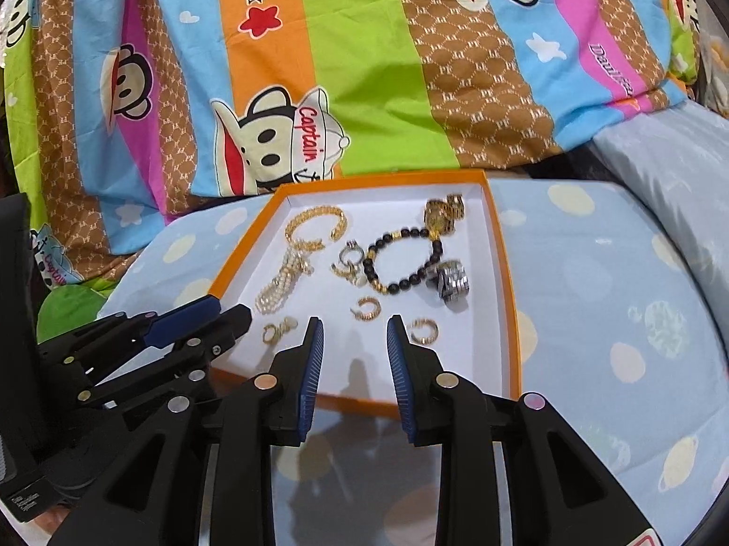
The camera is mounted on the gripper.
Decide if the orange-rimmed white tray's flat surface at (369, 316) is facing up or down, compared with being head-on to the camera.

Up

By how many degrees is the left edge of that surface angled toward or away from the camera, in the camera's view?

Away by 13 degrees

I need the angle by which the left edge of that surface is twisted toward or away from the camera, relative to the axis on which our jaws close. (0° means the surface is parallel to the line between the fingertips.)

Away by 14 degrees

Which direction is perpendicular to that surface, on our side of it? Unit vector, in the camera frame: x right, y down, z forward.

(-0.21, -0.66, -0.73)

